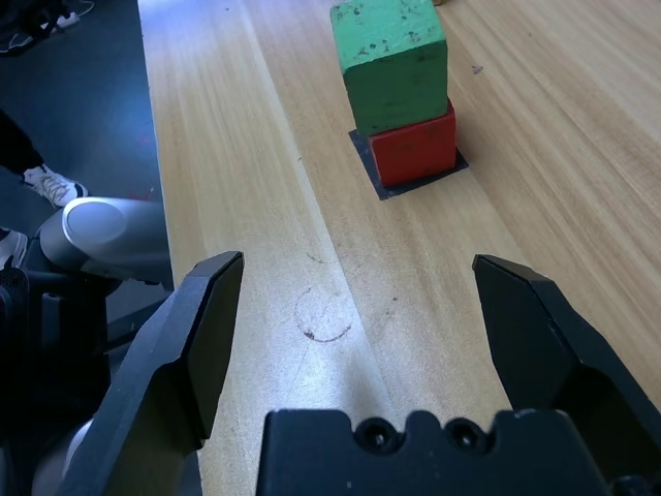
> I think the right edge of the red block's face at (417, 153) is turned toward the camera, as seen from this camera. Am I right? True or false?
False
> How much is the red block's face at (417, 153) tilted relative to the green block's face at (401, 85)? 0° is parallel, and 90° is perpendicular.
3 deg
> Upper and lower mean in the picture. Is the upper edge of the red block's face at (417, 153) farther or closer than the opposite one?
Closer
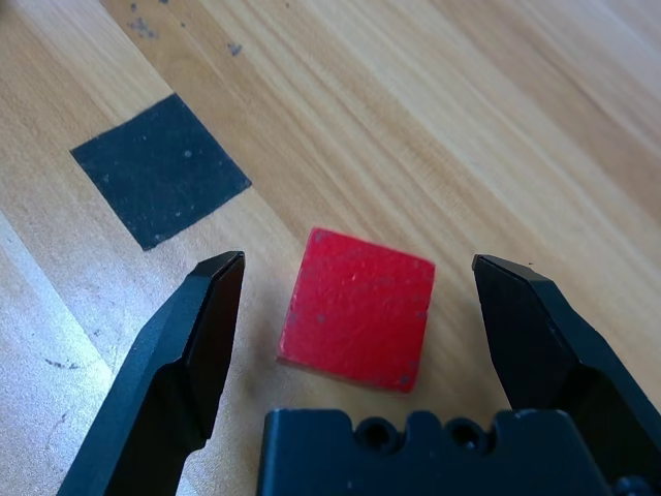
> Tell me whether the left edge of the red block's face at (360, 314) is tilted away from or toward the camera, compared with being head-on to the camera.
Toward
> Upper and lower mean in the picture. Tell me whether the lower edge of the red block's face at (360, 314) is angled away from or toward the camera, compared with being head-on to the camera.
Toward
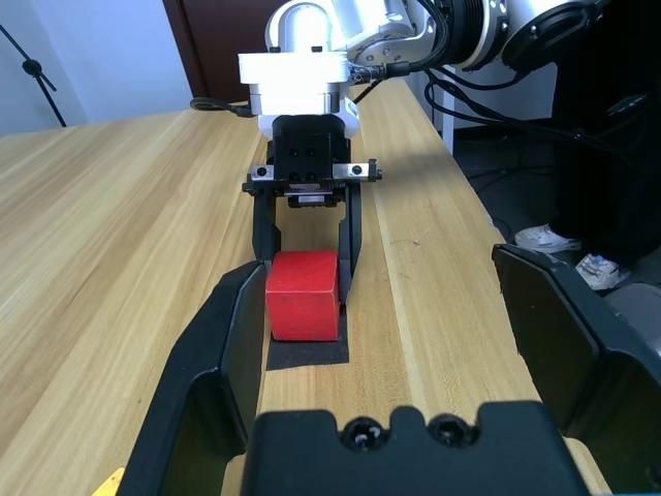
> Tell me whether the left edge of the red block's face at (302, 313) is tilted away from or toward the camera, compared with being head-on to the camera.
Away
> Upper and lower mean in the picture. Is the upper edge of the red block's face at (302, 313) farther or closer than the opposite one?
Closer
